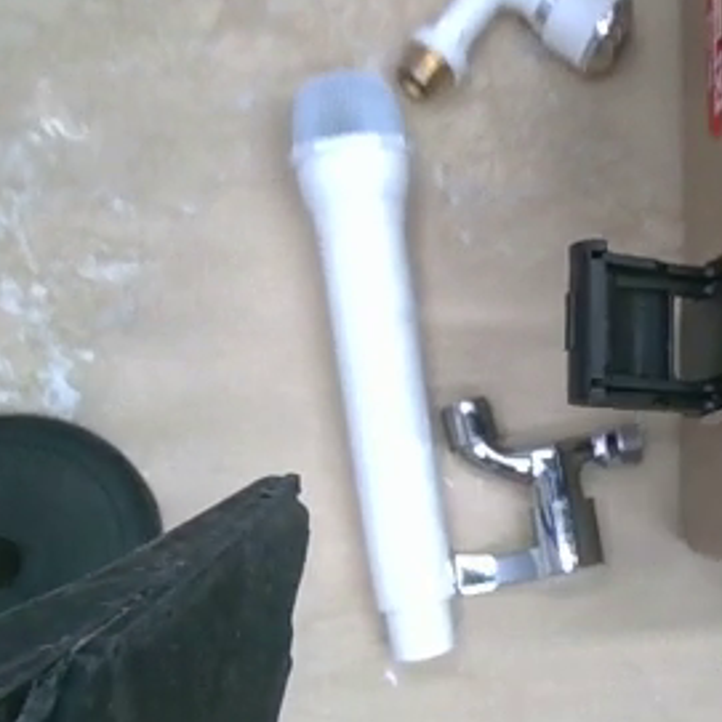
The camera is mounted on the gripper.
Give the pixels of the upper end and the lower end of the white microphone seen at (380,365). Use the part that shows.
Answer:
(336,72) and (425,659)
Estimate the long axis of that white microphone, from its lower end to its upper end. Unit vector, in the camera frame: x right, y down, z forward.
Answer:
(-0.15, -0.99, 0.02)
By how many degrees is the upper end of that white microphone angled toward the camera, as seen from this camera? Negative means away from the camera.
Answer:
-1
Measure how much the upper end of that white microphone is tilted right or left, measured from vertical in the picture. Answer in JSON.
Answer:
{"direction": "left", "degrees": 9}
